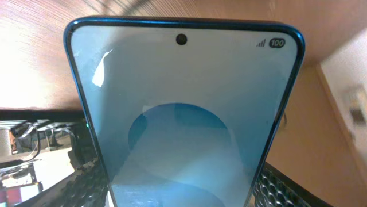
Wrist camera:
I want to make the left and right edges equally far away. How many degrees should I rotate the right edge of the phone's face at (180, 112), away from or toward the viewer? Turn it away from the viewer by 5°.
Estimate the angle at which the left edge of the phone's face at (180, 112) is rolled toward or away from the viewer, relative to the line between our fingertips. Away from the viewer by 3°.
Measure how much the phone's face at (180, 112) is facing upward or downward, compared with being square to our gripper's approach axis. Downward by 5°.
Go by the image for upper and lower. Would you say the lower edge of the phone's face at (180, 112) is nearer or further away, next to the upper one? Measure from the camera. Further away.
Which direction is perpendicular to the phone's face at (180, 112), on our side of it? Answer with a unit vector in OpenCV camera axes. x=-0.06, y=0.51, z=-0.86
